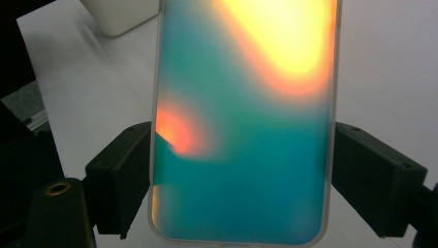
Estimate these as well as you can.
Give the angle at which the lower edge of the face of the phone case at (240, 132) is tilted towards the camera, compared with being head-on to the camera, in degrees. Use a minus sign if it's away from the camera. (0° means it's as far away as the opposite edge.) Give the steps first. Normal (right, down, forward): x=-0.04, y=0.03, z=-1.00
Result: -4
